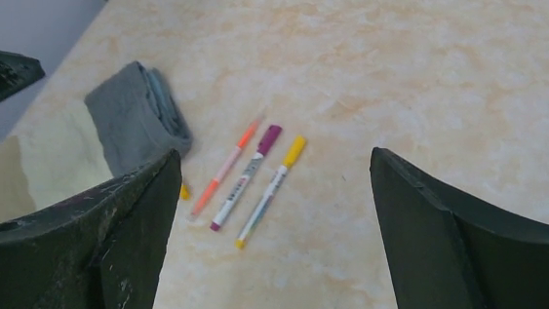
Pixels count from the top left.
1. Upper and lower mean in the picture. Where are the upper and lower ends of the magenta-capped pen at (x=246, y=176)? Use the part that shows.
(x=278, y=125) and (x=213, y=230)
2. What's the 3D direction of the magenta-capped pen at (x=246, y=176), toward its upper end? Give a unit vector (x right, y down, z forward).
x=0.50, y=-0.82, z=0.27
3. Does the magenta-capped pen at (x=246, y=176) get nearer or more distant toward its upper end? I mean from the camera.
more distant
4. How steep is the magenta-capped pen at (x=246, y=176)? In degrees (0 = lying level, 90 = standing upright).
0°
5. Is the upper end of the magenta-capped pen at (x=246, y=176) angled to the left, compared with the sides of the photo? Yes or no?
no
